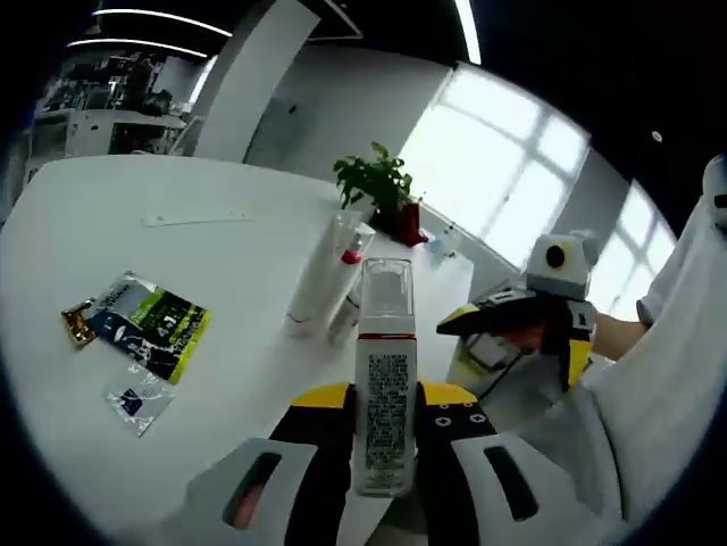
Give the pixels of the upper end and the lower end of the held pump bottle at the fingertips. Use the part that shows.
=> column 387, row 257 and column 379, row 497
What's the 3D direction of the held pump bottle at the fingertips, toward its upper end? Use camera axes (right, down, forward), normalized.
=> (0.04, -0.93, 0.37)
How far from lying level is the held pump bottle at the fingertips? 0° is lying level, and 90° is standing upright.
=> 38 degrees
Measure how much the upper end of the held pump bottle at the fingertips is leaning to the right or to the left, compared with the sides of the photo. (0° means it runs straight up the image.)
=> to the right by 2 degrees
